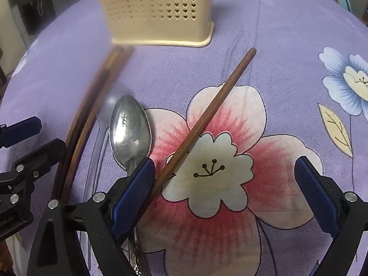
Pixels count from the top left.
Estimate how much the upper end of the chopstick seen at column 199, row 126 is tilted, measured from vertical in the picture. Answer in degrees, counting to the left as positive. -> -35
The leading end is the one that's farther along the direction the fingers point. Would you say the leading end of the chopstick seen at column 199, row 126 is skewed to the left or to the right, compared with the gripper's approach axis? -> To the right
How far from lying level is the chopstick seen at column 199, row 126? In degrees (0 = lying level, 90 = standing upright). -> 0°
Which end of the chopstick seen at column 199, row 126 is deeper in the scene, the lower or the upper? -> The upper end
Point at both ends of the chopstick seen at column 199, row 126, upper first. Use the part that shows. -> column 255, row 48 and column 145, row 203
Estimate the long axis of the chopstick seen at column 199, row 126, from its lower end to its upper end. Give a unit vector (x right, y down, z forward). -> [0.56, -0.77, 0.30]
